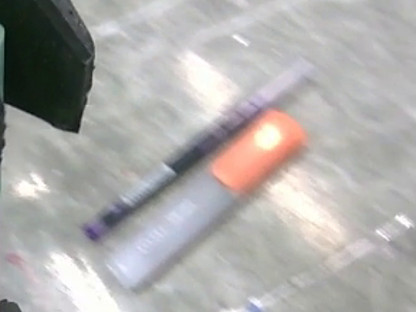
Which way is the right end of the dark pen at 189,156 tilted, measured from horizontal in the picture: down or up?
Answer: up
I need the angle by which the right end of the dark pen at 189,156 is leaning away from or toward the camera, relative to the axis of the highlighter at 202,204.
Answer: away by 5 deg
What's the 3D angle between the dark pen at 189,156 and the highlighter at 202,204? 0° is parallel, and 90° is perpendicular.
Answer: 9 deg
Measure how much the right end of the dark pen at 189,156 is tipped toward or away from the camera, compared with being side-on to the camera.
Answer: away by 6 deg
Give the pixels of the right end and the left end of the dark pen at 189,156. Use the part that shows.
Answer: 309,63 and 86,235
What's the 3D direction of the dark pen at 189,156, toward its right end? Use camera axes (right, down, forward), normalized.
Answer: x=0.78, y=-0.62, z=0.13
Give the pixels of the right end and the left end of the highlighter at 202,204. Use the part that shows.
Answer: 294,120 and 119,280
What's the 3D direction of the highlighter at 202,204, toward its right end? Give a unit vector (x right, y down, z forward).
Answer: x=0.71, y=-0.71, z=0.03
